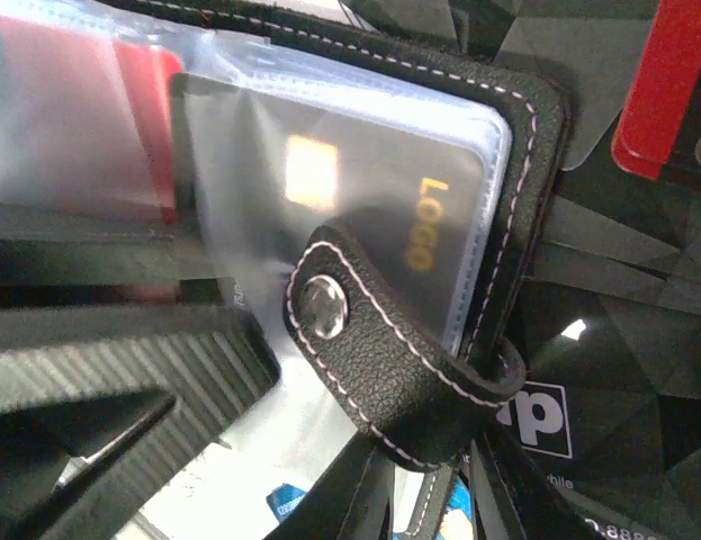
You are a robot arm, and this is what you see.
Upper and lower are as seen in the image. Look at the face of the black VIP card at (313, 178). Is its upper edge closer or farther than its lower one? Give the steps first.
Normal (right, down, forward): x=-0.63, y=0.31, z=-0.71
Result: Closer
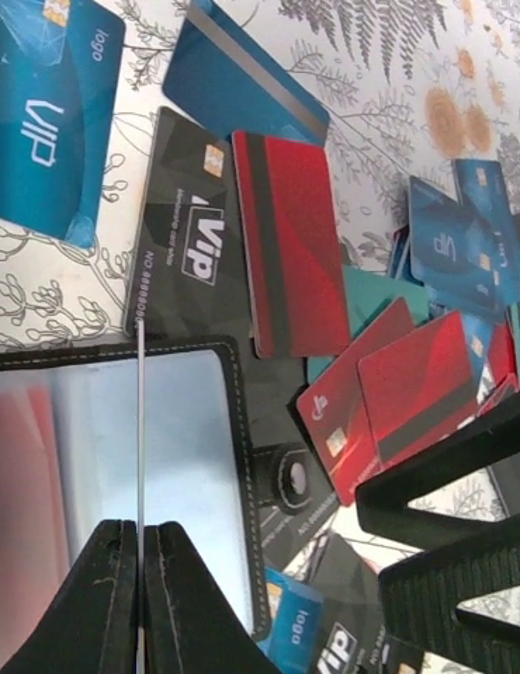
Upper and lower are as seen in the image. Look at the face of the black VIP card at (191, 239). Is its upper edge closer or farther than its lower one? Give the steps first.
Normal (right, down, forward): x=0.72, y=-0.12, z=-0.68
Result: Farther
